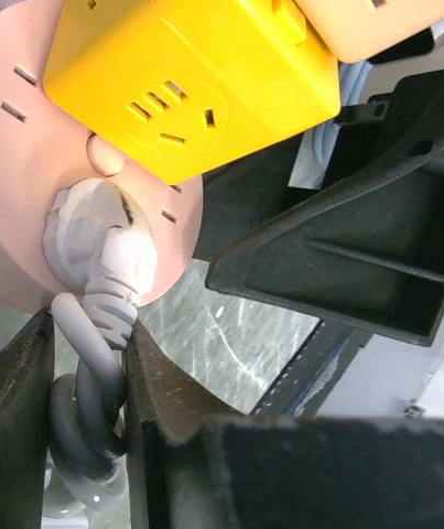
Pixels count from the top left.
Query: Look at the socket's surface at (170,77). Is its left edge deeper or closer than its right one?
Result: deeper
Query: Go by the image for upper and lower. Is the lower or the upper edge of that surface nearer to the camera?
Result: the upper edge
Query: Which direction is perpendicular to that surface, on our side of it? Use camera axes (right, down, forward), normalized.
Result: x=-0.19, y=0.90, z=-0.40
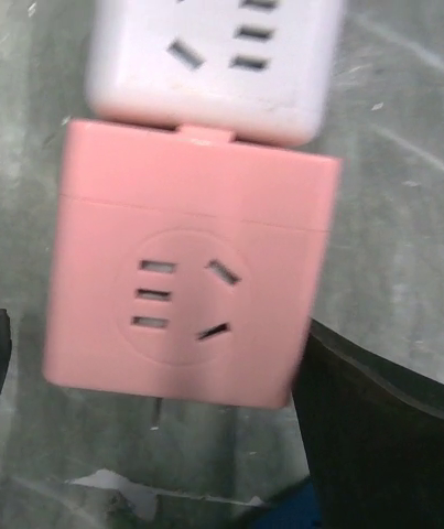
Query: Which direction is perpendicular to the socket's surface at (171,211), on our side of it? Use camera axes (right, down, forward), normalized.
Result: x=0.17, y=0.20, z=-0.96
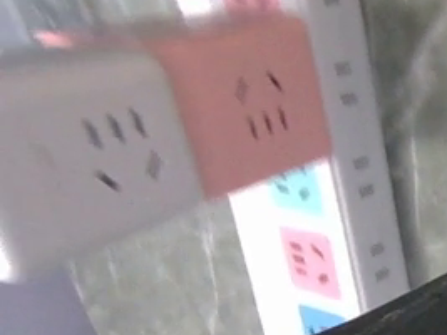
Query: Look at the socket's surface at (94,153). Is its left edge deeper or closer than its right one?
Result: closer
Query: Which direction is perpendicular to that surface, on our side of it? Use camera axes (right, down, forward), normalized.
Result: x=0.62, y=0.07, z=-0.78
